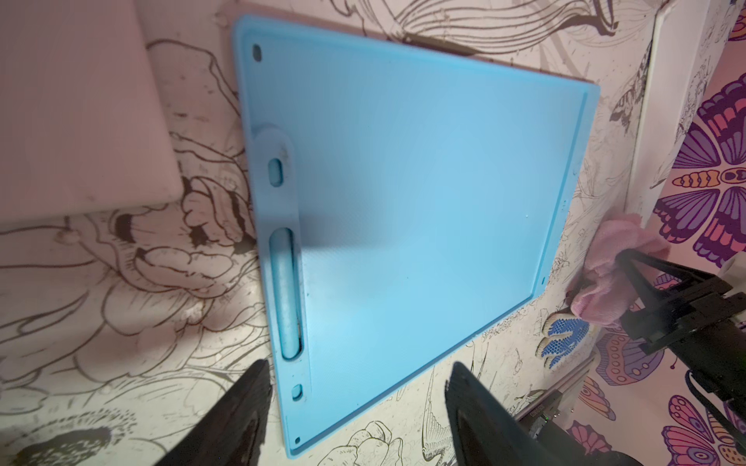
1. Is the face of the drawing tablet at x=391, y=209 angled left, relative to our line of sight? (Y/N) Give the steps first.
Normal (right, down, forward): [0.56, 0.32, -0.76]
Result: N
